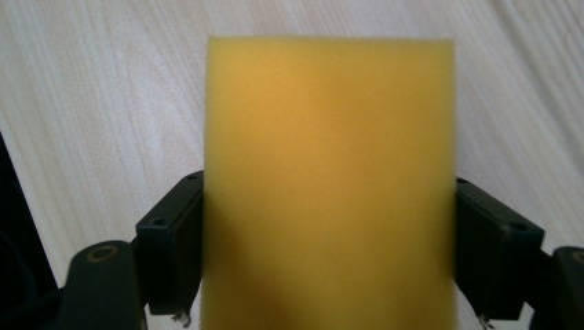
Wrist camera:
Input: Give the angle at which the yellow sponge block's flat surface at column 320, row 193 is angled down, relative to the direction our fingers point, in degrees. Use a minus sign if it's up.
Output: -14
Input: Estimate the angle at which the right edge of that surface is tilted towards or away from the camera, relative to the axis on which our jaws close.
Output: towards the camera by 1 degree
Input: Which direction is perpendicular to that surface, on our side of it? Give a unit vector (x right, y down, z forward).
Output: (-0.01, 0.06, -1.00)
